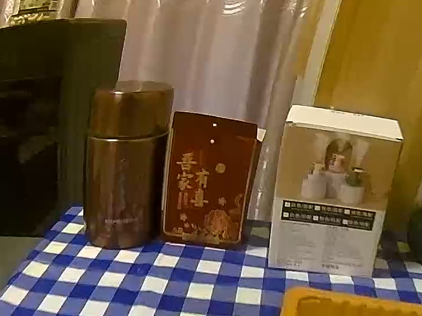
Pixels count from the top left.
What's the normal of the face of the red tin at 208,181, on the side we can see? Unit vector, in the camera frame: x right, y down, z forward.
x=-0.18, y=0.25, z=-0.95
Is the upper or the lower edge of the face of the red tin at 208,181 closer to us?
The upper edge
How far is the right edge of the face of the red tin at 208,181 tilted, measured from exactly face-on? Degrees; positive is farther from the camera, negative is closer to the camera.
-11
